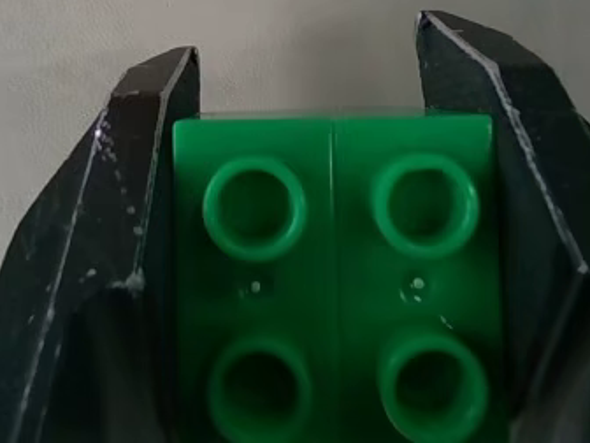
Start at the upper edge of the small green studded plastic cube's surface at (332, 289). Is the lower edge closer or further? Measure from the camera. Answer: Further.
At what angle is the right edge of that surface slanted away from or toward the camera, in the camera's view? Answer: 6 deg away.
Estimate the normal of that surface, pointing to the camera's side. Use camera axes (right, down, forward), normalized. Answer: (0.06, 0.09, -0.99)
